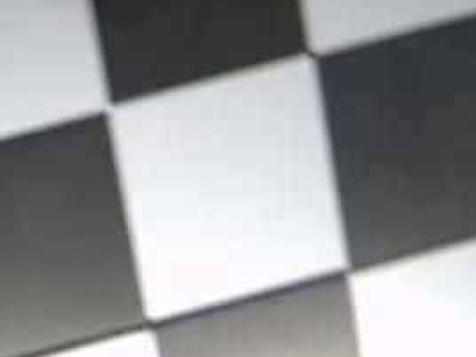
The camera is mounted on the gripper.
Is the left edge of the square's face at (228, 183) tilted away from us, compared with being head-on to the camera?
No.
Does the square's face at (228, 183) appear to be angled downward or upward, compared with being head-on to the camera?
Down.
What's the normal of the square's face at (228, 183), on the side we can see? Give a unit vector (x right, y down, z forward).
(0.37, 0.27, -0.89)
